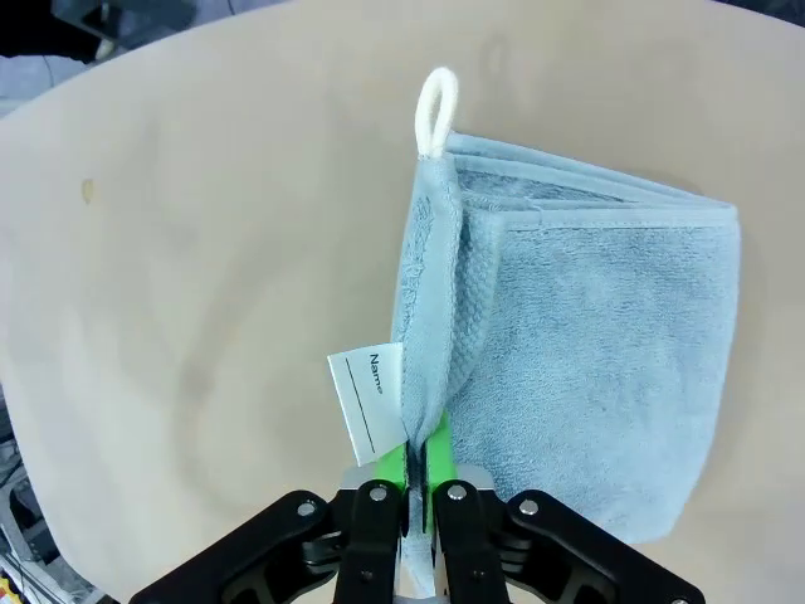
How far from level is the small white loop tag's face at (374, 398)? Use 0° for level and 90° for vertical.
42°.

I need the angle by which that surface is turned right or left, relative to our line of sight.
19° right.

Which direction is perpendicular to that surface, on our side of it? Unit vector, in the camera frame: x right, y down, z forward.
x=0.37, y=-0.10, z=-0.92

